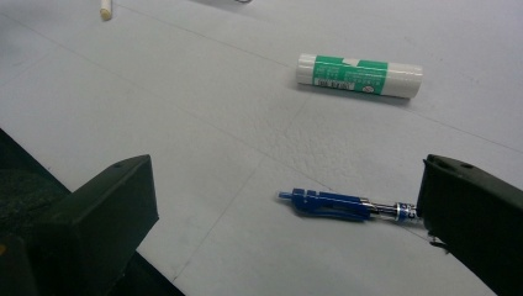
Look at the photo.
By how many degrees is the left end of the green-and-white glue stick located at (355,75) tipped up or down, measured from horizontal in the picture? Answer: Up by 7°.
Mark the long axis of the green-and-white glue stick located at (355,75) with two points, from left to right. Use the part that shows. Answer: (296,68) and (421,84)
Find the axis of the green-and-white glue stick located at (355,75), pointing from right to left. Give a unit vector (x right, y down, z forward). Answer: x=-0.95, y=-0.20, z=0.26
